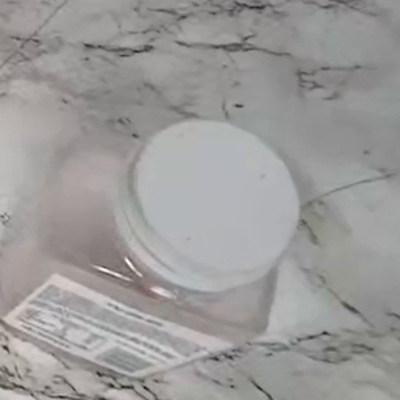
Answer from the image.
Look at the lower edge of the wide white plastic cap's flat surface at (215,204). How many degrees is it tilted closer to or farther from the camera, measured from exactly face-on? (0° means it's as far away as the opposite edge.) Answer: 15° closer to the camera
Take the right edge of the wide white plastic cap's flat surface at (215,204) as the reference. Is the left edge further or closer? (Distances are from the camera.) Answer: closer
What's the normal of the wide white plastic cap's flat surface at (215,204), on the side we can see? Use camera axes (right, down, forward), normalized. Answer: x=0.26, y=-0.25, z=-0.93
